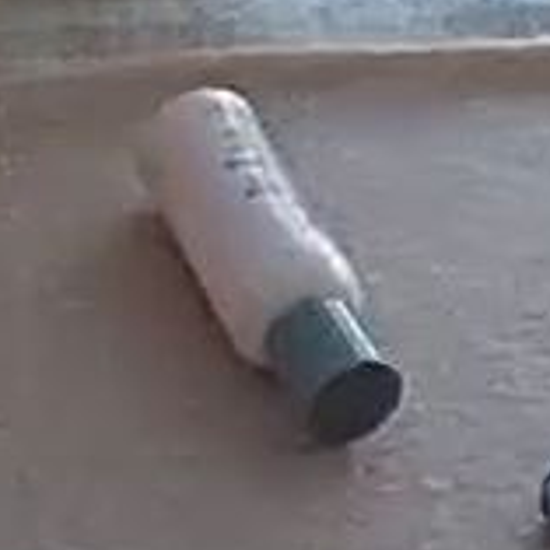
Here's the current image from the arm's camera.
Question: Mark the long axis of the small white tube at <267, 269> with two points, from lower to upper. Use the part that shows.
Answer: <367, 437> and <169, 101>

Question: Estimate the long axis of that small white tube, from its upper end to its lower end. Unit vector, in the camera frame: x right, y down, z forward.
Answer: [0.38, 0.63, -0.67]

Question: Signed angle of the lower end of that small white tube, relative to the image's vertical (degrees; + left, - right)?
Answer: -31

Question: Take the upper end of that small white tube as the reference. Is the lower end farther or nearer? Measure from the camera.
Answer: Nearer.

